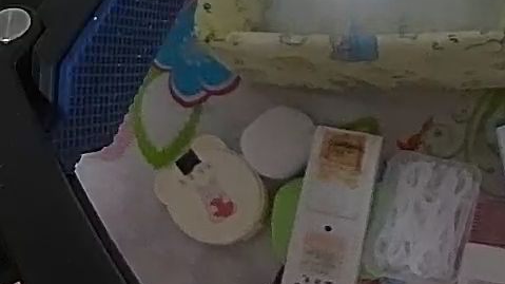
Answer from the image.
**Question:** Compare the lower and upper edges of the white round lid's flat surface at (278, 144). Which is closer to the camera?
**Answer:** The lower edge

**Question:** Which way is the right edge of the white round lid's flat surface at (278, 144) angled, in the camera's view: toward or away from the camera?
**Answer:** Toward the camera

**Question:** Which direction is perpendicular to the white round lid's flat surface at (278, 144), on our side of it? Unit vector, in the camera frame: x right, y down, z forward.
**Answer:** x=-0.35, y=-0.16, z=-0.92

